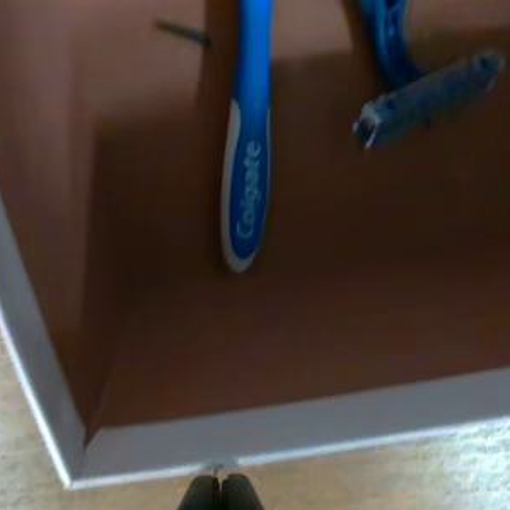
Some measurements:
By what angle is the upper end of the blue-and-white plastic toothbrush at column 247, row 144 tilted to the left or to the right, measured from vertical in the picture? right by 4 degrees
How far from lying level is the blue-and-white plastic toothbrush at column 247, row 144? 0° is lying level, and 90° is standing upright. 2 degrees
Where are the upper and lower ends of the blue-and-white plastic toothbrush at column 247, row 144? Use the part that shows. column 259, row 0 and column 237, row 272
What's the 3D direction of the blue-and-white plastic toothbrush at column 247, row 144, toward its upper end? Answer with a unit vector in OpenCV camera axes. x=0.08, y=-0.96, z=-0.26
